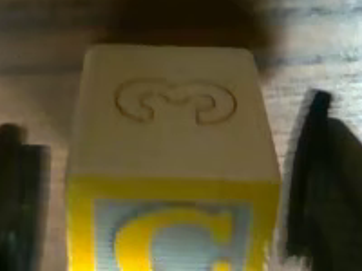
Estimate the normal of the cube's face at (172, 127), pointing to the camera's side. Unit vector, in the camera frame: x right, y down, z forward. [0.09, -0.67, -0.74]
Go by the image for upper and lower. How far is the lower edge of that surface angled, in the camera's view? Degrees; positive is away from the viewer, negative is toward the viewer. -43
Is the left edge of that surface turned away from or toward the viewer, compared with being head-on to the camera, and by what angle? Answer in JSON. {"direction": "toward", "degrees": 6}
